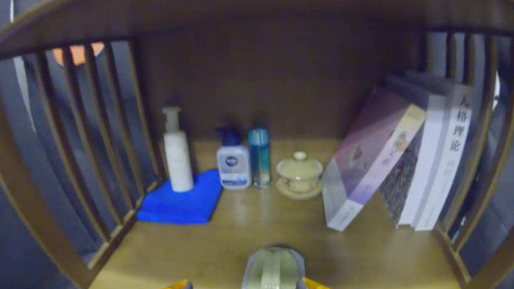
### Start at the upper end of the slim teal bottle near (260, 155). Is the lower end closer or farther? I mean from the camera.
farther

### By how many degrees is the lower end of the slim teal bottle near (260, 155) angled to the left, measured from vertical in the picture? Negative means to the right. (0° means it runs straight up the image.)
-5

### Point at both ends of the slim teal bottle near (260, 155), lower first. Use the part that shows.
(262, 187) and (257, 123)

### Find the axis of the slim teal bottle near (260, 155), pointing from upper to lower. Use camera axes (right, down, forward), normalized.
x=0.07, y=0.86, z=0.50

